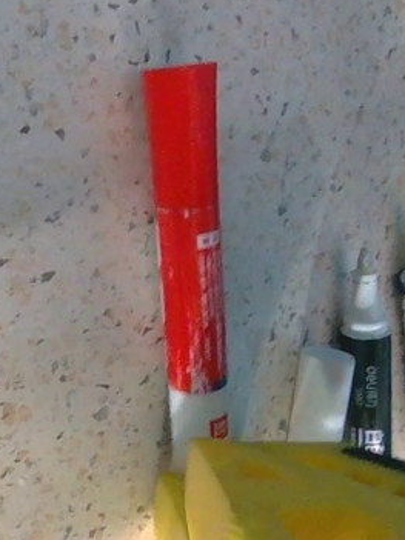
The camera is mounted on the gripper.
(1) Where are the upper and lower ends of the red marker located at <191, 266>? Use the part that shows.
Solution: <175, 68> and <206, 470>
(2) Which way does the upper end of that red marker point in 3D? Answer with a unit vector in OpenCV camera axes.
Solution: x=-0.06, y=-0.96, z=-0.27
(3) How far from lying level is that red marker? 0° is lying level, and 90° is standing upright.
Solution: 2°
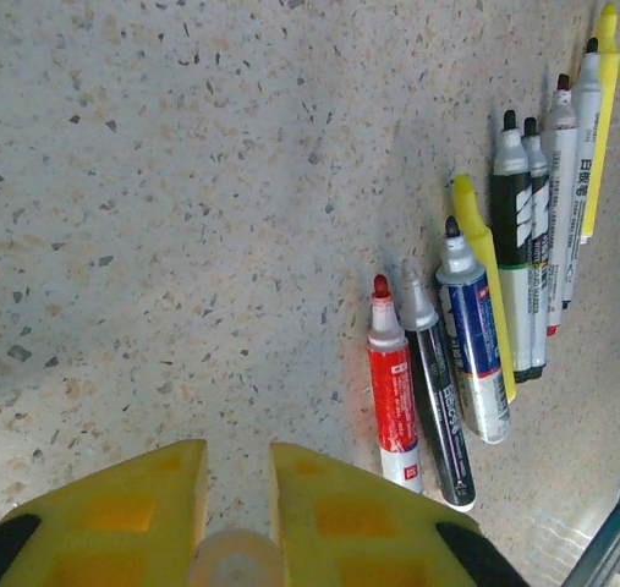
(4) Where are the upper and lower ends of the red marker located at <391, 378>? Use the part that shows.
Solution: <380, 274> and <403, 492>
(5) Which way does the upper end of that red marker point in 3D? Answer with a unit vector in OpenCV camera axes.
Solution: x=-0.14, y=-0.93, z=-0.35
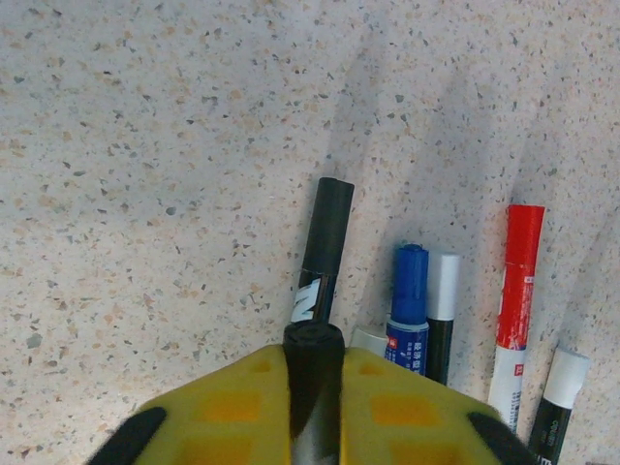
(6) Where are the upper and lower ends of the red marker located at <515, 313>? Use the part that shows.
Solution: <526, 205> and <502, 427>
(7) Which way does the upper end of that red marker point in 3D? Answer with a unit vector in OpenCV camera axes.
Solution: x=0.07, y=-1.00, z=-0.06
